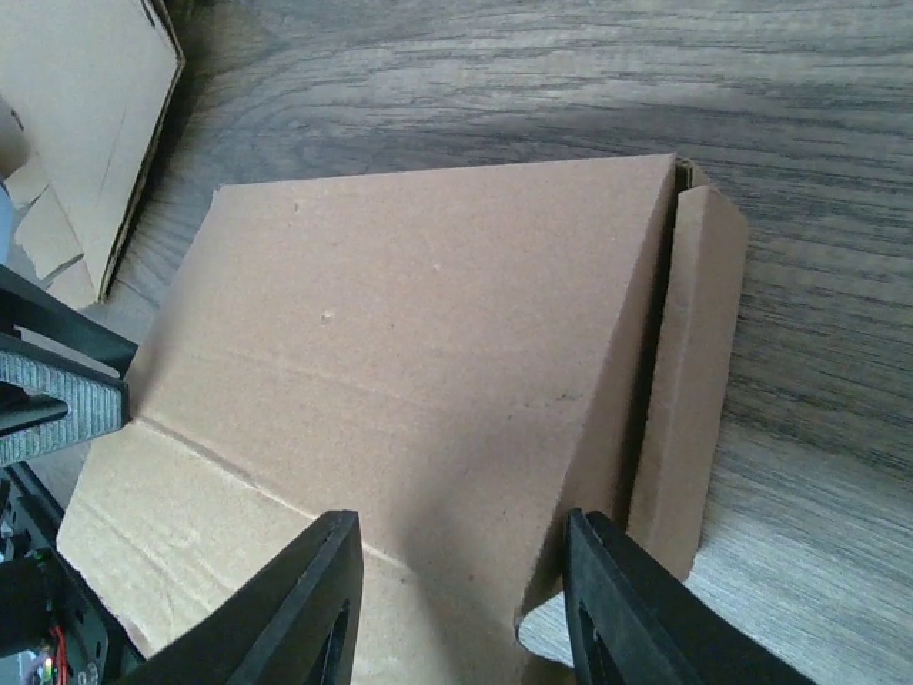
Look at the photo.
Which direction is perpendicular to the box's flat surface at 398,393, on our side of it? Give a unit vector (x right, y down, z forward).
x=-0.55, y=-0.38, z=-0.74
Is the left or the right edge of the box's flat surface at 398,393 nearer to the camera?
The right edge.
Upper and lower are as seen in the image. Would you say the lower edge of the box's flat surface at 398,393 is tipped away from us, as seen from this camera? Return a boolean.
False
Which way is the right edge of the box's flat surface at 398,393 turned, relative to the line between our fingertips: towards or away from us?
Towards us.
